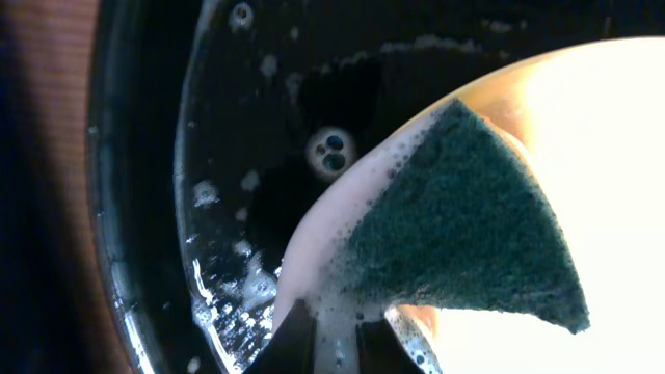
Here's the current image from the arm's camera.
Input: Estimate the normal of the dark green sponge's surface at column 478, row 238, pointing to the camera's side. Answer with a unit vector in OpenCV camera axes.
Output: [0.06, 0.12, -0.99]
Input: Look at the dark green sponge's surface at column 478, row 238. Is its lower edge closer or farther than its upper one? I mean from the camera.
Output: Farther
